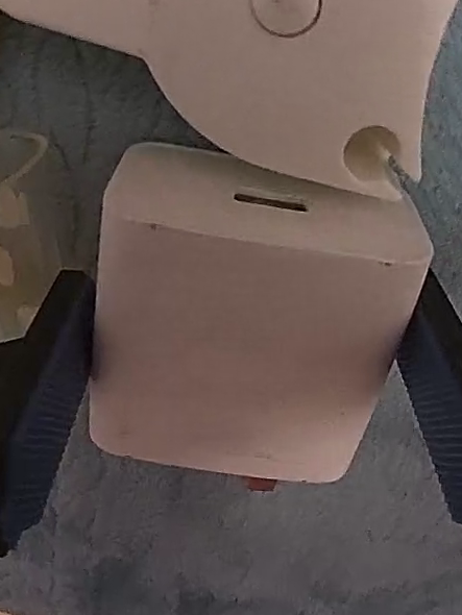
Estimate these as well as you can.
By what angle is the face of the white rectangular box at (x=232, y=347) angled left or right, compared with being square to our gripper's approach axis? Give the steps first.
Normal (right, down, forward): (-0.06, 0.55, -0.84)
Fingers: (0.00, -0.53, 0.85)
Result: left by 4°
